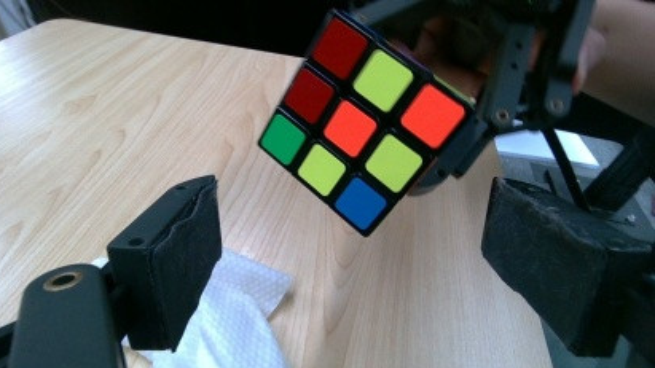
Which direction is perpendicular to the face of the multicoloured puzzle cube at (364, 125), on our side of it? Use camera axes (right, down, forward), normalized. [-0.40, 0.19, -0.90]
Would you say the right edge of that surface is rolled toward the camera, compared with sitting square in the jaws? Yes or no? yes
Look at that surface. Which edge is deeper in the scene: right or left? left
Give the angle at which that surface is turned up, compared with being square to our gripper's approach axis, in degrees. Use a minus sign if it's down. 4
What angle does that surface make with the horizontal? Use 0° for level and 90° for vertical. 64 degrees
